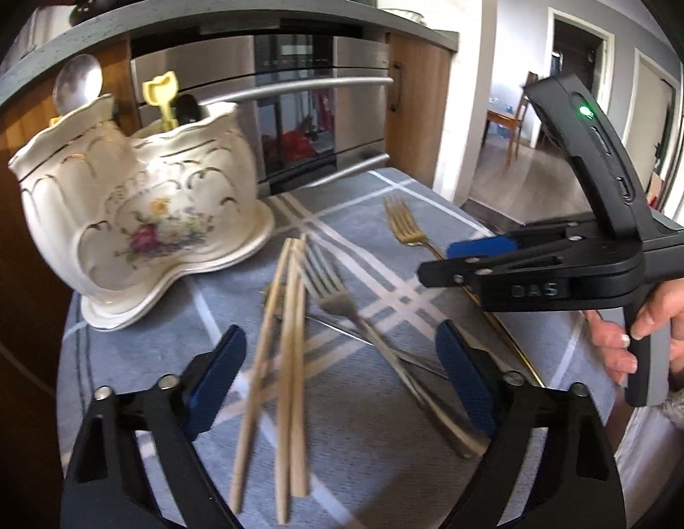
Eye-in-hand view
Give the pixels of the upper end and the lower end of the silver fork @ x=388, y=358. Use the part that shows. x=299, y=252 and x=479, y=457
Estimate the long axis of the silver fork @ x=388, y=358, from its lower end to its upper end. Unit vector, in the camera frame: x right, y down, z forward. x=-0.56, y=-0.59, z=0.59
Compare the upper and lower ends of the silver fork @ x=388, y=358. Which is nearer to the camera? Lower
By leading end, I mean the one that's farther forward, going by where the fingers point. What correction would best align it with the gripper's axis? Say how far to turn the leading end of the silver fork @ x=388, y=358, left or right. Turn it 37° right
